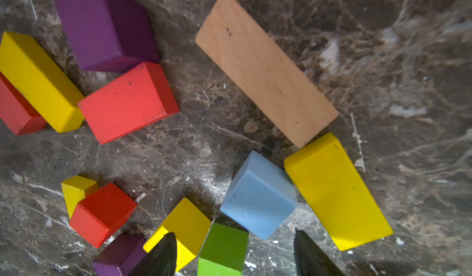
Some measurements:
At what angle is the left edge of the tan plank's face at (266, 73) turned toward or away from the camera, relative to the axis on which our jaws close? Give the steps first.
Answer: Normal (right, down, forward): x=-0.21, y=0.28, z=-0.93
Line between the fingertips: x=1.00, y=0.01, z=0.00
Result: Away by 12 degrees.
